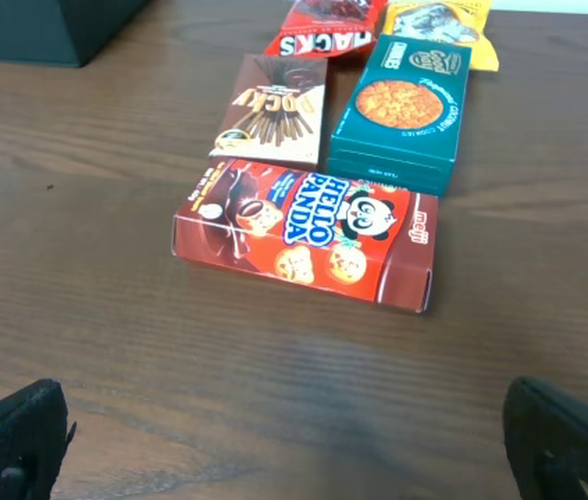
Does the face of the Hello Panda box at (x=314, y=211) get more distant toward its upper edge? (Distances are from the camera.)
yes

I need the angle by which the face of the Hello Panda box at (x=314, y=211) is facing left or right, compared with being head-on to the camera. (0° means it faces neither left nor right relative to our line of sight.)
2° right

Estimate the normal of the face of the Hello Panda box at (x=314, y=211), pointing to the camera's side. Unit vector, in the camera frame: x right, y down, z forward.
[0.00, -0.61, -0.79]

